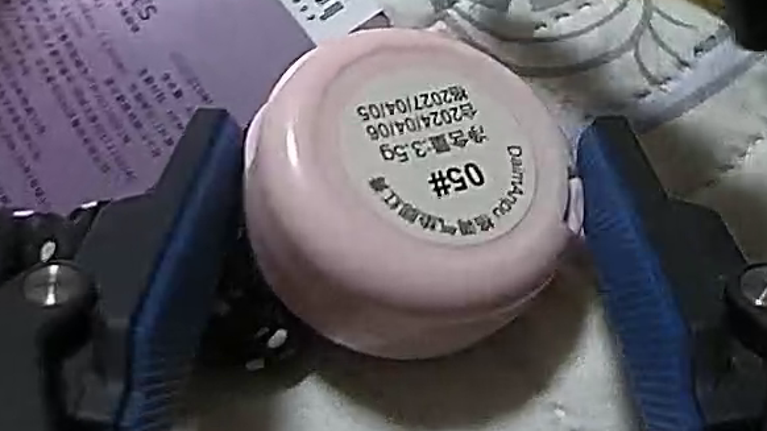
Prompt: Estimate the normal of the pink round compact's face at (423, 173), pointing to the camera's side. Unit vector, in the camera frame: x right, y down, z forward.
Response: (0.26, -0.40, -0.88)

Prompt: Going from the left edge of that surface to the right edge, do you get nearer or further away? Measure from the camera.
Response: Further away

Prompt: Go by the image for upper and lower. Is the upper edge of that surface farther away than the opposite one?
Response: Yes

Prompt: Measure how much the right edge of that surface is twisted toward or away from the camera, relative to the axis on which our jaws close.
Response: Away by 16°

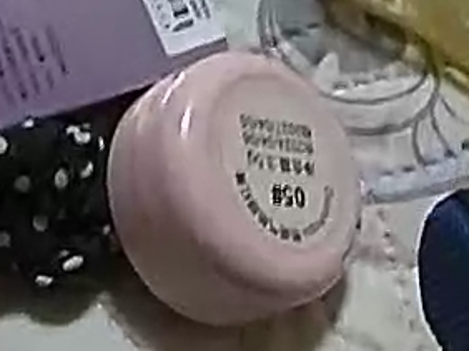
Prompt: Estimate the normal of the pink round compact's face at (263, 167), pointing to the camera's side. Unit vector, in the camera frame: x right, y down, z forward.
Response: (0.66, -0.31, -0.68)

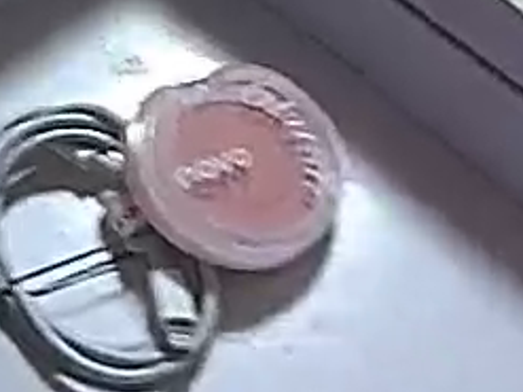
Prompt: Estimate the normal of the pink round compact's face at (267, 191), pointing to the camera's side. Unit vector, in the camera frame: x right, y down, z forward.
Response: (0.38, -0.43, -0.82)

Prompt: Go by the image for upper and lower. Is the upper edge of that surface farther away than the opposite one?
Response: Yes

